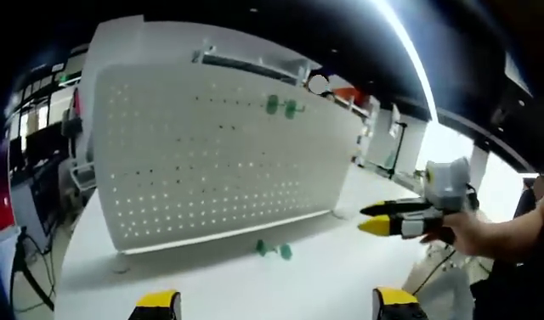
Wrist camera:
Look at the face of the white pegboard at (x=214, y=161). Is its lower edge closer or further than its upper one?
further
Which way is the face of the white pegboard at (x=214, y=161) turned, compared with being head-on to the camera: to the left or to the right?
right
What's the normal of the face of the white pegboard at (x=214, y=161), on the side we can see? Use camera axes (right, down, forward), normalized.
(0.55, 0.28, -0.79)
